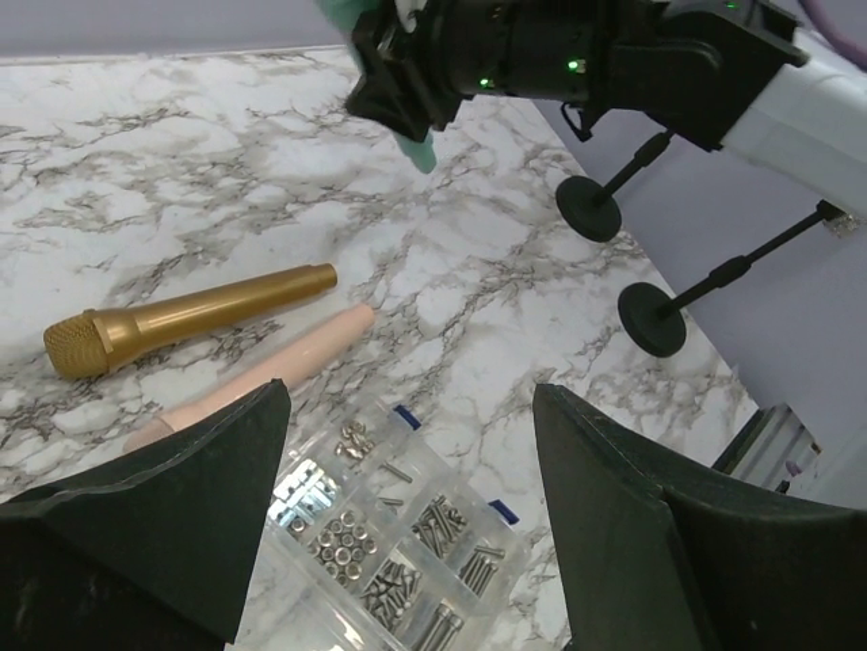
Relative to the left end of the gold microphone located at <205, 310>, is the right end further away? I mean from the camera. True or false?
True

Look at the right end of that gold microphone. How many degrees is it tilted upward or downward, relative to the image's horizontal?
17° upward

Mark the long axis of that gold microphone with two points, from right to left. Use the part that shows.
<335, 271> and <50, 357>

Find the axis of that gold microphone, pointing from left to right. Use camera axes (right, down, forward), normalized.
(0.69, -0.31, 0.66)

